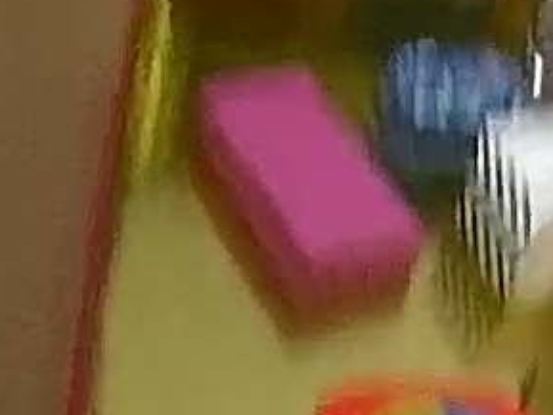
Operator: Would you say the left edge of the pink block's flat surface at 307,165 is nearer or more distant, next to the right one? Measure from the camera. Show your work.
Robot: Normal (right, down, forward): x=0.09, y=-0.69, z=-0.72
Result: nearer
